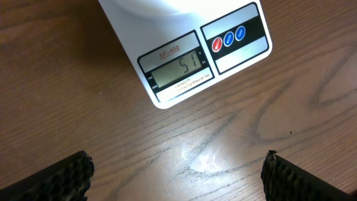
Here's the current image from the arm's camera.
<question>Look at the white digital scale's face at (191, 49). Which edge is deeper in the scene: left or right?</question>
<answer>the right edge</answer>
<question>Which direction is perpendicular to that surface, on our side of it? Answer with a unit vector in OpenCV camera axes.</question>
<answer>x=0.18, y=0.21, z=-0.96</answer>
